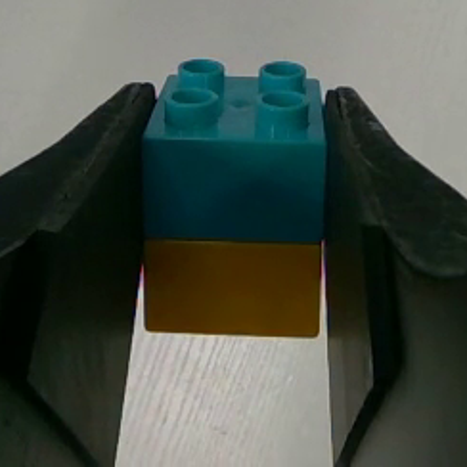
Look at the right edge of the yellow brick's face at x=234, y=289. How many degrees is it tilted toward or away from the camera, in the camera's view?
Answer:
toward by 8°
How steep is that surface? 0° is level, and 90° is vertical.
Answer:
31°
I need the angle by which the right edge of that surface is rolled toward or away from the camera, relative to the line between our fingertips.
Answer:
toward by 5°
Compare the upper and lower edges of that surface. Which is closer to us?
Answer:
upper
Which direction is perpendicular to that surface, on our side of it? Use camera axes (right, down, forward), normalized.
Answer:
[-0.11, 0.51, -0.85]
